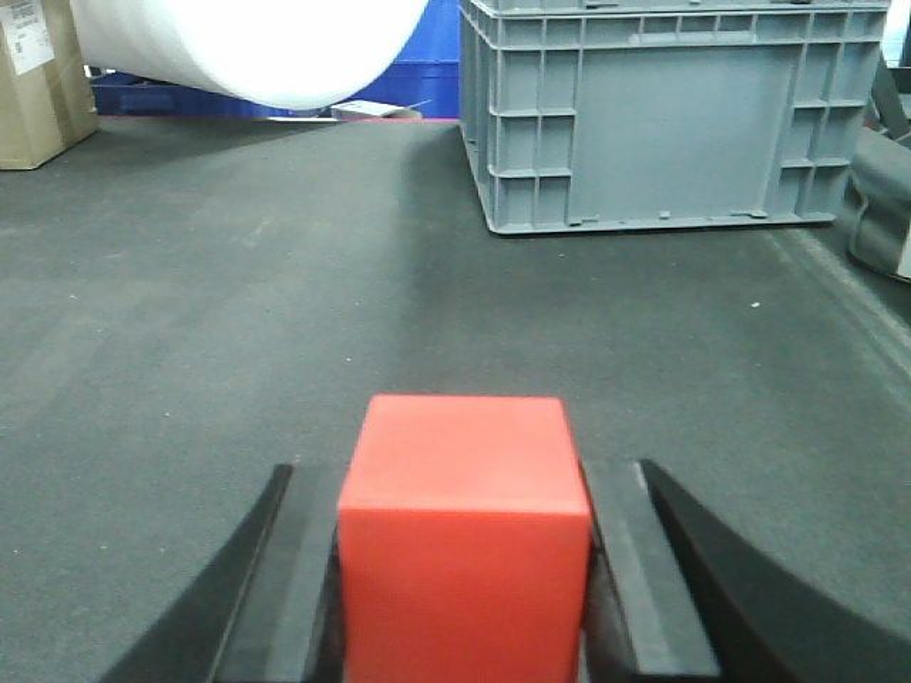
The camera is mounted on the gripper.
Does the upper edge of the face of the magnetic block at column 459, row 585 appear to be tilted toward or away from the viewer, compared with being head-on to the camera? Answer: toward
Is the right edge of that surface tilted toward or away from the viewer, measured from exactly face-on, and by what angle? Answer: 2 degrees away
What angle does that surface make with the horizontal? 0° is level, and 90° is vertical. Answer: 86 degrees
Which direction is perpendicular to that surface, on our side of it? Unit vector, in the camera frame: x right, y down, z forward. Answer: [0.02, 0.44, -0.90]
